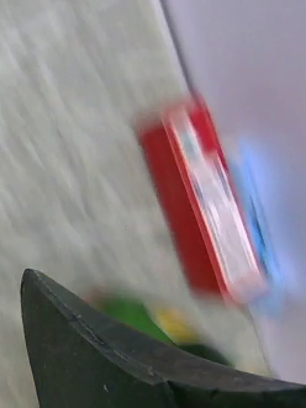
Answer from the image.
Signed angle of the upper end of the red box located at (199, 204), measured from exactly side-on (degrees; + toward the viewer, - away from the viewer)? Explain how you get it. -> Ends: upper (165, 108); lower (235, 304)
Axis, lower to upper (right, down, forward): (-0.31, -0.89, -0.32)
Result: 21
